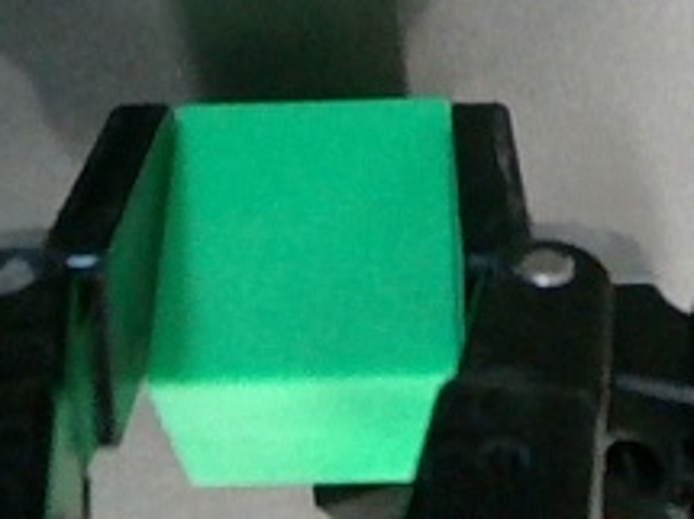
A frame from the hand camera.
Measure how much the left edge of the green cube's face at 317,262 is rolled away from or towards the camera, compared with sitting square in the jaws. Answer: away from the camera by 3 degrees
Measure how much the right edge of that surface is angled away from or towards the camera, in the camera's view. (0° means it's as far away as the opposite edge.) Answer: towards the camera by 8 degrees
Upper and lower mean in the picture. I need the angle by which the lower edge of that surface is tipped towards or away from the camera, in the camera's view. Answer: towards the camera by 31 degrees
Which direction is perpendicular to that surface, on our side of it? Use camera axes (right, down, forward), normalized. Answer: (-0.10, -0.51, -0.85)
